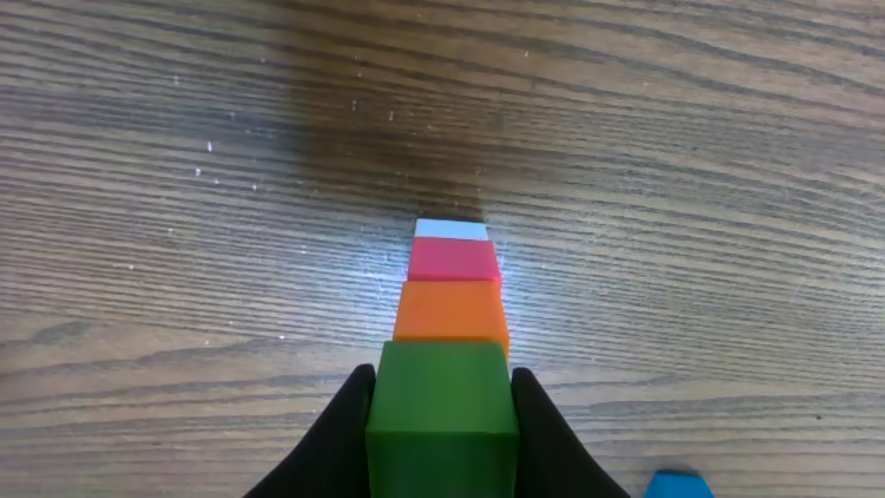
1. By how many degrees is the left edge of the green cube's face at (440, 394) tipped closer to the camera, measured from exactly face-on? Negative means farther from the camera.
0
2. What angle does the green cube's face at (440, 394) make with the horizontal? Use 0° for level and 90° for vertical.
82 deg
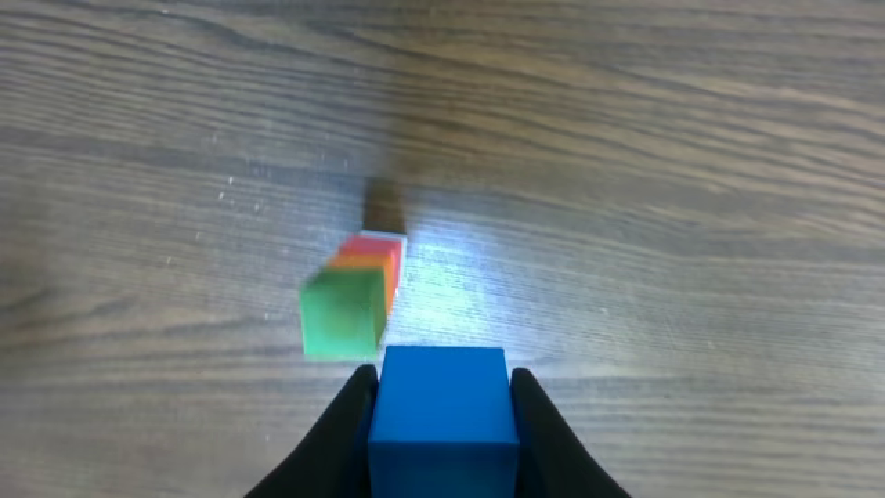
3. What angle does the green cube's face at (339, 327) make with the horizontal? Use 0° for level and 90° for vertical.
2 deg
